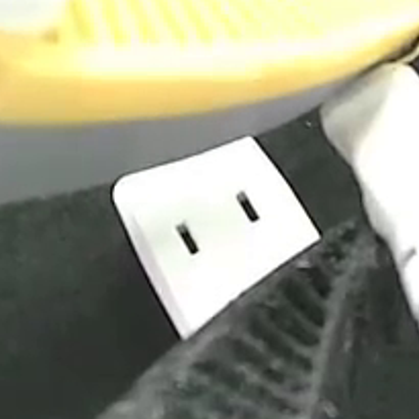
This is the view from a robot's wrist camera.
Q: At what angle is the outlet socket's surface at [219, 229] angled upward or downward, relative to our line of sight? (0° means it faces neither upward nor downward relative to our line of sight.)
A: upward by 22 degrees
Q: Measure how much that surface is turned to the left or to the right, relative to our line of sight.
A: to the left by 4 degrees
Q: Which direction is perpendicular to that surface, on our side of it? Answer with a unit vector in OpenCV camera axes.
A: x=-0.07, y=-0.39, z=-0.92
